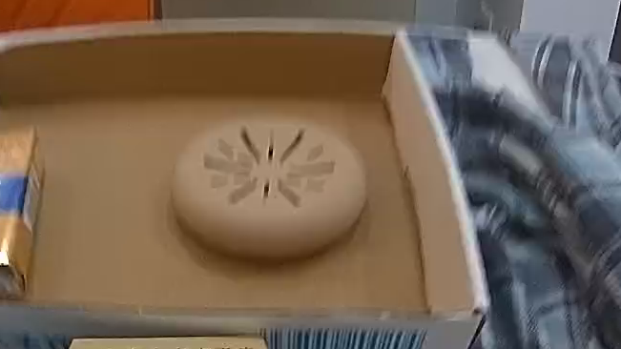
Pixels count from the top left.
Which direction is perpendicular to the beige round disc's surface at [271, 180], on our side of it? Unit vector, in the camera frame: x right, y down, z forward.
(0.04, -0.76, -0.64)
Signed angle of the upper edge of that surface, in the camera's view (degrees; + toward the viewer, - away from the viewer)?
-49
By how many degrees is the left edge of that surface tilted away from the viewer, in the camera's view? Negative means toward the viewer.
0
